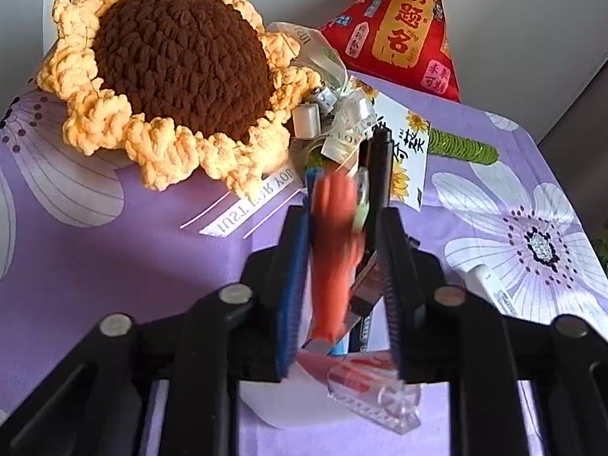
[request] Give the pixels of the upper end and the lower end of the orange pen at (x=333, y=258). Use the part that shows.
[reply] (x=336, y=169) and (x=331, y=346)
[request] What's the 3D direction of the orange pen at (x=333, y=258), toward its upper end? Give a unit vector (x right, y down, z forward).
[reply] x=0.04, y=-1.00, z=-0.07
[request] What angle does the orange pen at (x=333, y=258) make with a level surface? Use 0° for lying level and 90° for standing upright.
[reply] 36°
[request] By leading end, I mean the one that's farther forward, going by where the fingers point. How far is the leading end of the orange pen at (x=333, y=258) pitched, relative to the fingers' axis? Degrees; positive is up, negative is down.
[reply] 63
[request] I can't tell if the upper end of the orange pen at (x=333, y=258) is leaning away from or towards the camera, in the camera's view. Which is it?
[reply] towards
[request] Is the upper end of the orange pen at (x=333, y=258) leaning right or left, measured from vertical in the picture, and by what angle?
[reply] right by 2°
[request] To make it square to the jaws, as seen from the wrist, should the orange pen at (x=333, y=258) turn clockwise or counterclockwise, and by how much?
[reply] turn it counterclockwise by 2°
